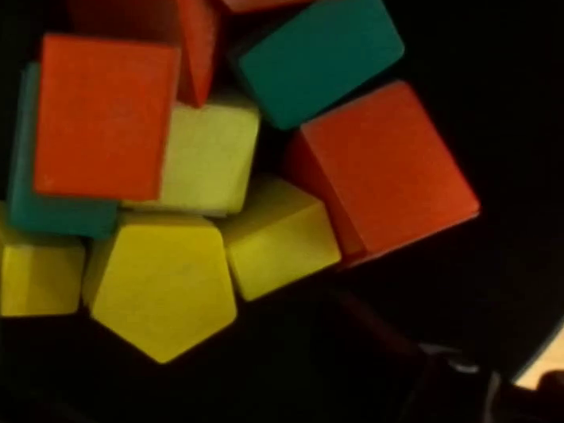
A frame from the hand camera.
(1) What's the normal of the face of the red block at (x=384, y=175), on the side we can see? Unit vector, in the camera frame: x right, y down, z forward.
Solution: (0.15, -0.06, -0.99)
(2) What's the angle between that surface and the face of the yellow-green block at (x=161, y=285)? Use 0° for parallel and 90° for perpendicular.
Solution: 27 degrees
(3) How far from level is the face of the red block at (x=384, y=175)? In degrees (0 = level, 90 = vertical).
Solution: 24 degrees
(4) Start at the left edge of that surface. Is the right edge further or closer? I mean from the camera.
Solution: Further
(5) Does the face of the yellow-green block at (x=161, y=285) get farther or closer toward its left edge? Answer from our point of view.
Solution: Closer
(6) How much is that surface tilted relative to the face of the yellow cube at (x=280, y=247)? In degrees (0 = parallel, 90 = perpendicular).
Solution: 1 degree
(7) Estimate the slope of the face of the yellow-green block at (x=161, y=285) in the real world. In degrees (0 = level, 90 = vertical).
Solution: 4 degrees
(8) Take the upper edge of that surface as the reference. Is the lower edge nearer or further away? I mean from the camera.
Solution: Further away
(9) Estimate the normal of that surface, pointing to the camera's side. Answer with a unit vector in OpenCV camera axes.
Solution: (0.48, 0.25, -0.84)
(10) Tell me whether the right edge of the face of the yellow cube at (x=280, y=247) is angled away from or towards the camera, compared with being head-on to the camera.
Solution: Away
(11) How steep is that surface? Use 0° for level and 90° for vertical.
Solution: 4 degrees
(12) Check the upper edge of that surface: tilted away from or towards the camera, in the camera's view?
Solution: Towards
